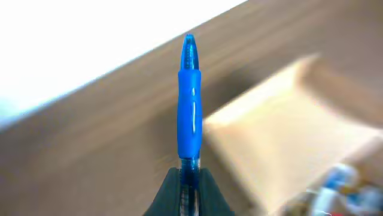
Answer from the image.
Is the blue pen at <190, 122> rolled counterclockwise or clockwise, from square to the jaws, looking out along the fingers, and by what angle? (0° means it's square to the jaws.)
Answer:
1° CCW
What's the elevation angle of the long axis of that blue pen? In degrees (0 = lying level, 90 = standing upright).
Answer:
17°
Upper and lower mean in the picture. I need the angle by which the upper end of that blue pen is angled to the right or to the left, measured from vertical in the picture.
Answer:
1° left
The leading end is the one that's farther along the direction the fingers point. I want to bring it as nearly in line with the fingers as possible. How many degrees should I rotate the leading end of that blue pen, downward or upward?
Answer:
turn it 61° down
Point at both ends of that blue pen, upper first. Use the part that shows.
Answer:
<189, 34> and <190, 215>
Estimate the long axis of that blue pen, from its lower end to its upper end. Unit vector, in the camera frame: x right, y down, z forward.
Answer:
(-0.01, -1.00, 0.05)
